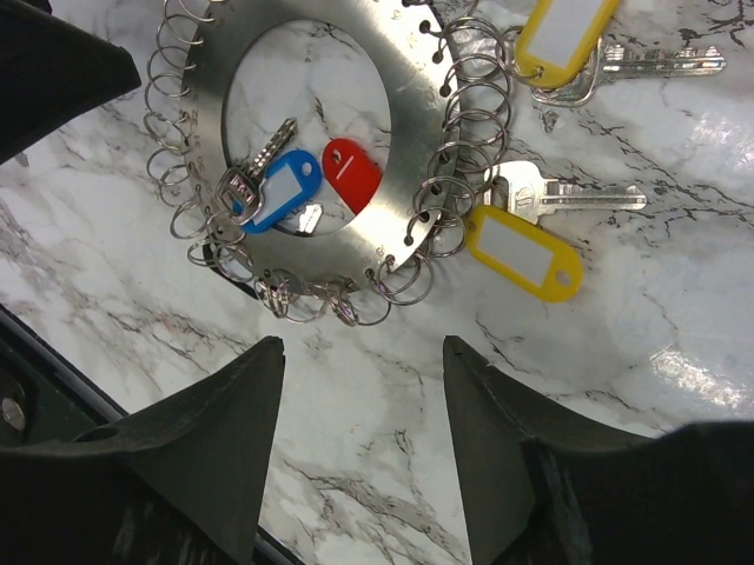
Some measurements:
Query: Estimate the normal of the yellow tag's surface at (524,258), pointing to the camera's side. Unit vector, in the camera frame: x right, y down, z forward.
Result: (-0.75, 0.20, -0.63)
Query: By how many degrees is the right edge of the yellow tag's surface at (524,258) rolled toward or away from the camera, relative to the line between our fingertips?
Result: 48 degrees toward the camera
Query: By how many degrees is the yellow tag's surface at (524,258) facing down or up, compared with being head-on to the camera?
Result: 11 degrees down
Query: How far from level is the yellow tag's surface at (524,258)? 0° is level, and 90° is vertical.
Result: 22 degrees
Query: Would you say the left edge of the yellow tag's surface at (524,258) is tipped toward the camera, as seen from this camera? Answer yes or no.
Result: no
